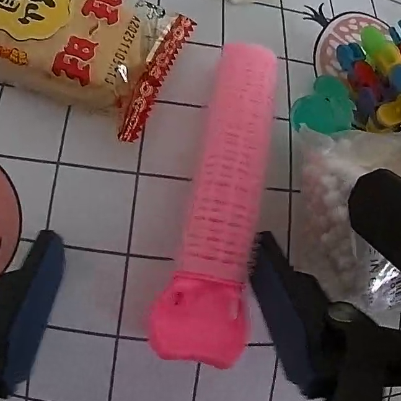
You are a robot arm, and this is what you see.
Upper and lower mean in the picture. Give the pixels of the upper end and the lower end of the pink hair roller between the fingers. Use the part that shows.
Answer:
(252, 45) and (189, 364)
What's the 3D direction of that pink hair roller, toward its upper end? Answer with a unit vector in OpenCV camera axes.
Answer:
x=0.20, y=-0.95, z=0.25
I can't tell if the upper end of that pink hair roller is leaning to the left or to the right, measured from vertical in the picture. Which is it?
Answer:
Right
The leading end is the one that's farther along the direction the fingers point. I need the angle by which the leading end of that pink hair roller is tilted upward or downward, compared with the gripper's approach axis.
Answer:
53 degrees up
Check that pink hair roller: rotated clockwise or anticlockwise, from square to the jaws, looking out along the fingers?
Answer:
Clockwise
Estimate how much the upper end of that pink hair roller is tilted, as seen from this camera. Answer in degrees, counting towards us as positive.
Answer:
-17
